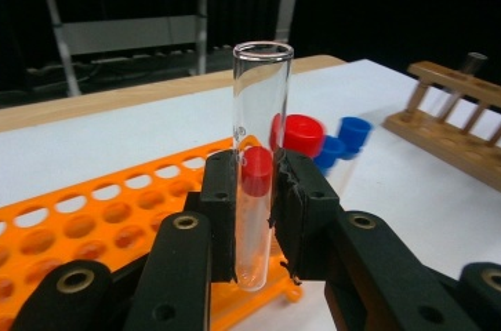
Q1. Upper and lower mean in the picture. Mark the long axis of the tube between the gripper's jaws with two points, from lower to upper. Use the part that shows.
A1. (251, 290) and (262, 41)

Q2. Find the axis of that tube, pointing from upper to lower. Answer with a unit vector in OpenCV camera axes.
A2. [-0.03, 0.84, 0.55]

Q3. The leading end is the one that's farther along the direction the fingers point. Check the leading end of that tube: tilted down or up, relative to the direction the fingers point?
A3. down

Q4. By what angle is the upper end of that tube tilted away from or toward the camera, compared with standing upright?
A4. away by 5°

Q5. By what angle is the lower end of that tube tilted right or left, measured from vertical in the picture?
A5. left by 3°

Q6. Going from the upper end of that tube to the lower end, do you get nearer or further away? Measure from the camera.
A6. further away

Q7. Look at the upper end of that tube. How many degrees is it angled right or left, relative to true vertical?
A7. left by 7°

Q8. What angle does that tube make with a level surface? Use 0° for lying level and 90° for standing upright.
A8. 82°

